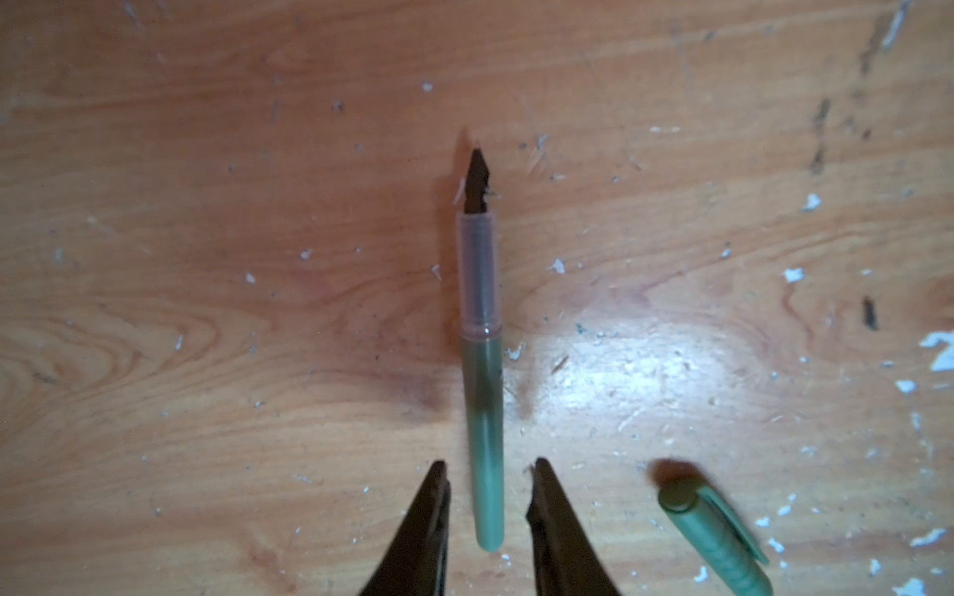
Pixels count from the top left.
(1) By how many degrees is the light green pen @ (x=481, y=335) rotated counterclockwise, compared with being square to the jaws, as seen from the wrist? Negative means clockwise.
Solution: 2
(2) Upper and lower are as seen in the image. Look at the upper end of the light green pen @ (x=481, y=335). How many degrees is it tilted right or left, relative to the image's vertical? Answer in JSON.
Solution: {"direction": "left", "degrees": 3}
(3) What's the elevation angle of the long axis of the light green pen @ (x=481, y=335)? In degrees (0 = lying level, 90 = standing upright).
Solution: 2 degrees.
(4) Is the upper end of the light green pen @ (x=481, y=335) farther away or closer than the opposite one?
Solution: Closer.
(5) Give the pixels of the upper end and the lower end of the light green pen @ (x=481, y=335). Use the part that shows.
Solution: (x=472, y=149) and (x=491, y=551)
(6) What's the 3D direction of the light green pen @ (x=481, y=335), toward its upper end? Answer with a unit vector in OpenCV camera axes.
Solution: (-0.05, -0.94, -0.34)
